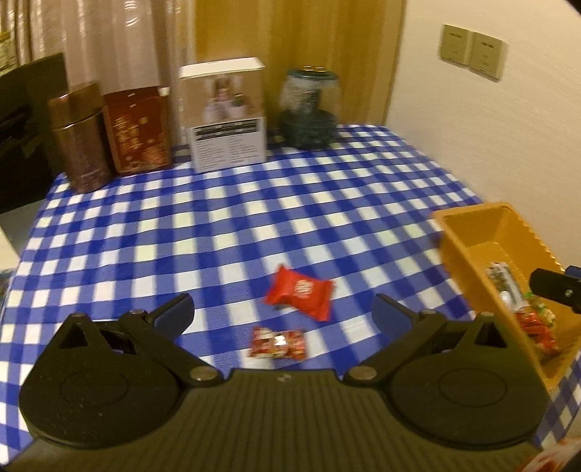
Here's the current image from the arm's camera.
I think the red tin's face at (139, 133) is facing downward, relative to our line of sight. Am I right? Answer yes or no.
yes

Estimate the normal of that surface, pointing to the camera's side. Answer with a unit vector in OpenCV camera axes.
x=0.32, y=0.68, z=-0.66

